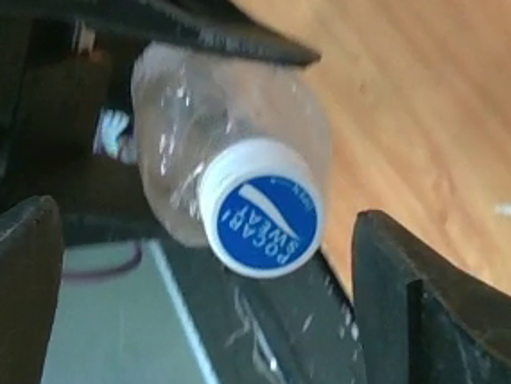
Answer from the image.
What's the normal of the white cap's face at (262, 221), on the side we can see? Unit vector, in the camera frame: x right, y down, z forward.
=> [0.09, 0.31, -0.95]
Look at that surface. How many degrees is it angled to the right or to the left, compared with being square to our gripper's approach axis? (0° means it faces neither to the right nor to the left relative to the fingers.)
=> To the right by 6°.
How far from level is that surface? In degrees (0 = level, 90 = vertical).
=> 61°.
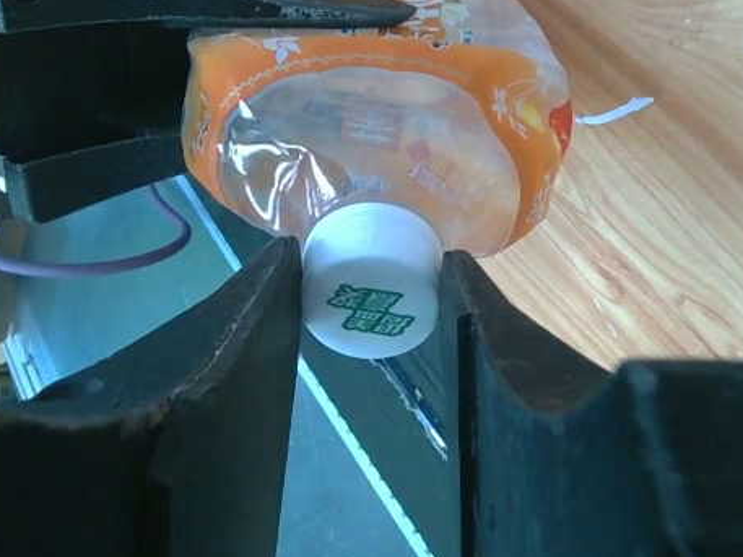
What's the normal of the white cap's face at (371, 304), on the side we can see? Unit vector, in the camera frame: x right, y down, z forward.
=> [0.02, 0.59, -0.81]
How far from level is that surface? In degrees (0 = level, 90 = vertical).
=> 51°.
